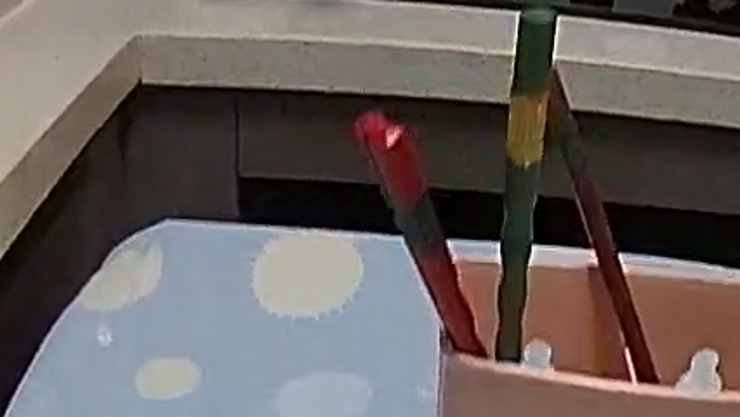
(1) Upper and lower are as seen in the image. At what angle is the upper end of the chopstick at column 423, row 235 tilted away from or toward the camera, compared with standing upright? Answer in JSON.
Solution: {"direction": "toward", "degrees": 14}
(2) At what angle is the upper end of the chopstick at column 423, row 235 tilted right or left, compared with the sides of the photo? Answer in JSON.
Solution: {"direction": "left", "degrees": 21}
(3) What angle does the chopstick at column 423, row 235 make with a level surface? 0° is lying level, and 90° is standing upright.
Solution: 66 degrees
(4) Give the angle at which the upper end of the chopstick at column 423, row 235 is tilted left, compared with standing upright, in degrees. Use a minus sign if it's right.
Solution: 20
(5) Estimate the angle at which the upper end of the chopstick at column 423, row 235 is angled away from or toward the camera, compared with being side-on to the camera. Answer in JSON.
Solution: {"direction": "toward", "degrees": 41}
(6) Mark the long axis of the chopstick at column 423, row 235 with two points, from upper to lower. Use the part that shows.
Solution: column 375, row 107 and column 474, row 362
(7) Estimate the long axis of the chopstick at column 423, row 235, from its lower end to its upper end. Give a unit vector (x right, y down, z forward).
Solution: x=-0.31, y=-0.73, z=-0.61
